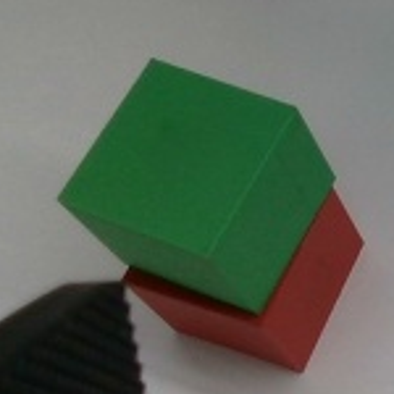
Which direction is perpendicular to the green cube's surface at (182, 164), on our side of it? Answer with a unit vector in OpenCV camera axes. x=-0.29, y=-0.38, z=-0.88
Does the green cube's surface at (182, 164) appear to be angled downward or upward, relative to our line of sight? Up.
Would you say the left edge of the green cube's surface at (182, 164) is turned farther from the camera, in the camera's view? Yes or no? Yes.
